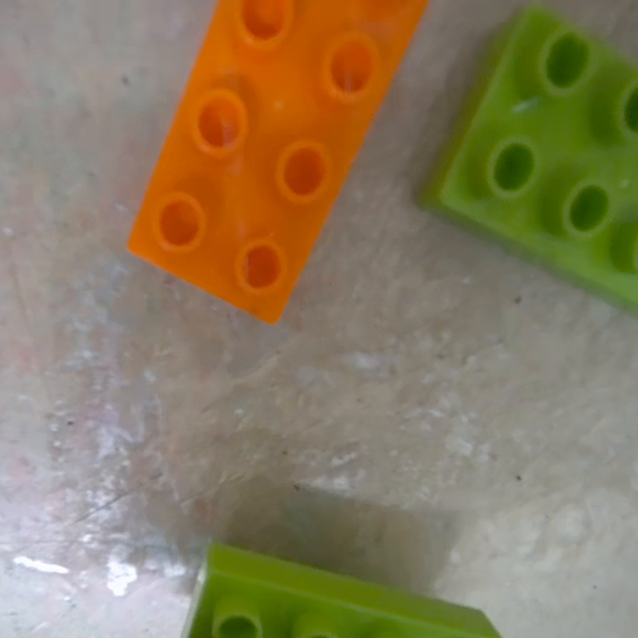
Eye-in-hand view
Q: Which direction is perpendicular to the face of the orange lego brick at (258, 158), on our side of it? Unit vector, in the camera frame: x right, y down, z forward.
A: x=0.23, y=0.12, z=-0.96
